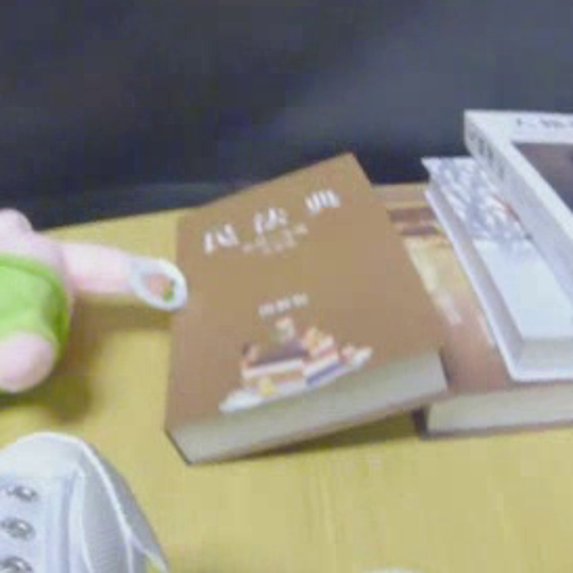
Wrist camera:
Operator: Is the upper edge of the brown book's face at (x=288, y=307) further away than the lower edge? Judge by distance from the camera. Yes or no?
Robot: yes
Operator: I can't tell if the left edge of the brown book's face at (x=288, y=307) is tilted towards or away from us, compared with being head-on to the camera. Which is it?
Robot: away
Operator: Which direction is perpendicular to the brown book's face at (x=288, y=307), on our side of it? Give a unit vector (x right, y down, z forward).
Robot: [-0.35, -0.75, -0.56]
